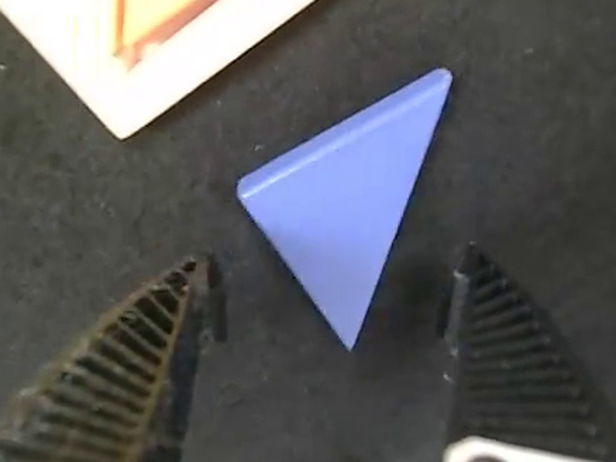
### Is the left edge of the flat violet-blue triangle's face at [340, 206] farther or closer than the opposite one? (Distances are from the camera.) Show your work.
Normal (right, down, forward): (0.09, 0.50, -0.86)
Result: Closer

